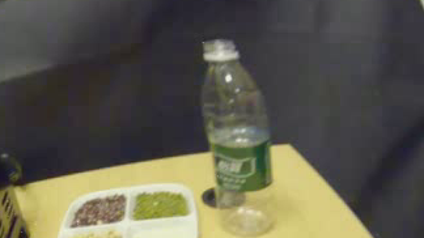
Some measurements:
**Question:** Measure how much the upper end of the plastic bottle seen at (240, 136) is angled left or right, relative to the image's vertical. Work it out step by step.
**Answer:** Ends: upper (219, 40); lower (247, 236)
Result: Left by 8°.

